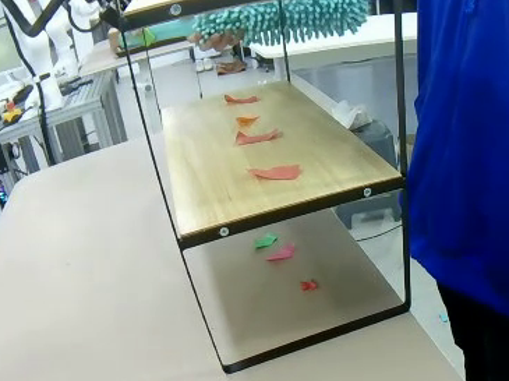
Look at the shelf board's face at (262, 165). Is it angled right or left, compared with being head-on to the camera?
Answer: left
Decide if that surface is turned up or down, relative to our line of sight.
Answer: up
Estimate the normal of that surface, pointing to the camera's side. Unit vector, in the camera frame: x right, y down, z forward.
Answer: [-0.18, -0.88, -0.44]
